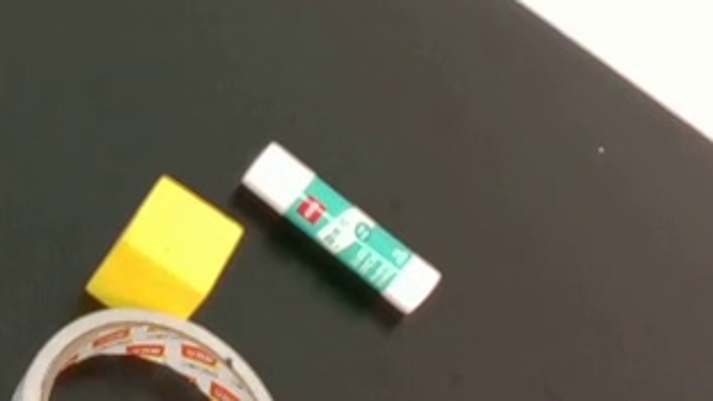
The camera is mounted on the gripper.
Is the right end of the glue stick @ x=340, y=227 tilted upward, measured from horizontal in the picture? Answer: No.
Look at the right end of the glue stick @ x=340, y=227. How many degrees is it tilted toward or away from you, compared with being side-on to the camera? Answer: Away from me by 2 degrees.
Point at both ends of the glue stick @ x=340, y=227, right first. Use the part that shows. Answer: x=427, y=297 and x=256, y=160
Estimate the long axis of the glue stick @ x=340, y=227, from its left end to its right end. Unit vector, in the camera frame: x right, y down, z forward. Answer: [0.77, 0.64, 0.04]
